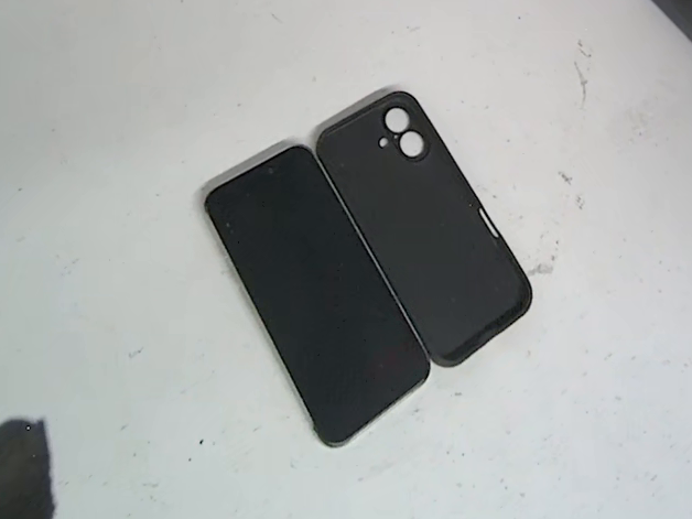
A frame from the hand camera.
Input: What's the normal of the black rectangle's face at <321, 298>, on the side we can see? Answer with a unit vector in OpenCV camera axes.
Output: [0.17, -0.25, -0.95]
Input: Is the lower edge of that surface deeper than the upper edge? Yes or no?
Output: no
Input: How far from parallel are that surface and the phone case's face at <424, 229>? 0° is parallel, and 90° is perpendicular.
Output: 1°
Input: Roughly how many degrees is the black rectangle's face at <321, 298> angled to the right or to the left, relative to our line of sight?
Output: 8° right
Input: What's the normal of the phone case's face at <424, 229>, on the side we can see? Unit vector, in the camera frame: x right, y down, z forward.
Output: [0.17, -0.27, -0.95]
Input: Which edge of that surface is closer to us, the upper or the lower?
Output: lower
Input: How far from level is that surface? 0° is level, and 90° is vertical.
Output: 0°
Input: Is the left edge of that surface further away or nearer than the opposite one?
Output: nearer
